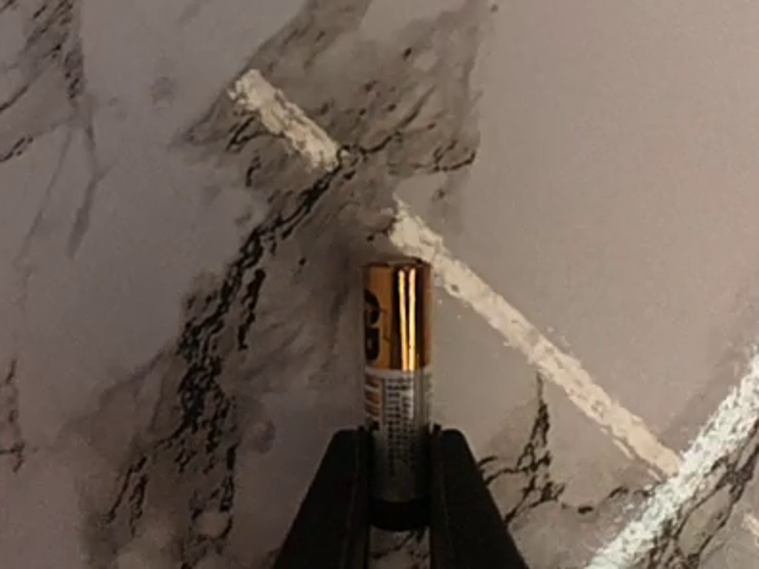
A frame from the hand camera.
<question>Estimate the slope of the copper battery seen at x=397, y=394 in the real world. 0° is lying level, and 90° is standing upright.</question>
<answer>0°</answer>
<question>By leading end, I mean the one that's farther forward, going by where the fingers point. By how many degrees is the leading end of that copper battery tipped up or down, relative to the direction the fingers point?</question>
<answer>Up by 58°</answer>
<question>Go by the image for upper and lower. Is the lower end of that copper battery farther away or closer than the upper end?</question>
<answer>Farther away</answer>
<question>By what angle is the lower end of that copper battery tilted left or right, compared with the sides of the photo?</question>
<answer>Right by 2°</answer>
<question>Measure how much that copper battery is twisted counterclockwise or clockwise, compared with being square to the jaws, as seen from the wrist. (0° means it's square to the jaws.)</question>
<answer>Counterclockwise by 1°</answer>
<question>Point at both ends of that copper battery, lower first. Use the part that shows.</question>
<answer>x=401, y=529 and x=393, y=260</answer>
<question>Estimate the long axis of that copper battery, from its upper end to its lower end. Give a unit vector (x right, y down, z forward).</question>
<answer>x=0.03, y=0.99, z=0.11</answer>
